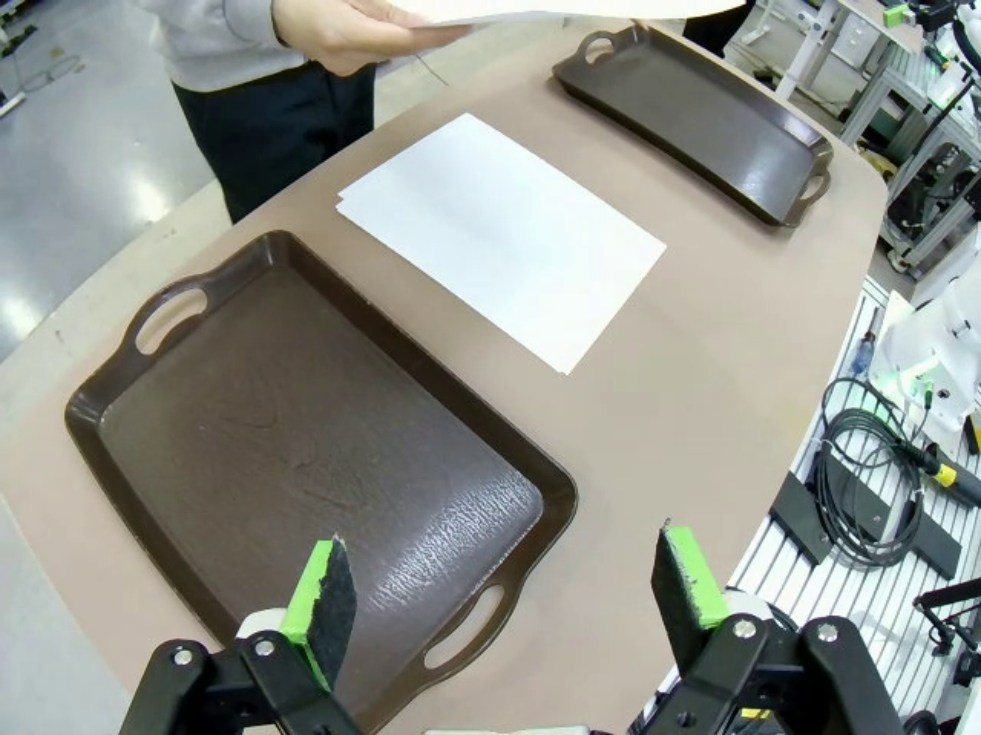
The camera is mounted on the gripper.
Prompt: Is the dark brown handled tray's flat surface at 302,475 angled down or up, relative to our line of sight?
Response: Up.

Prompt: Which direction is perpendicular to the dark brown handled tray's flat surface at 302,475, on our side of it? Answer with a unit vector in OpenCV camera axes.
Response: (0.12, -0.43, -0.90)

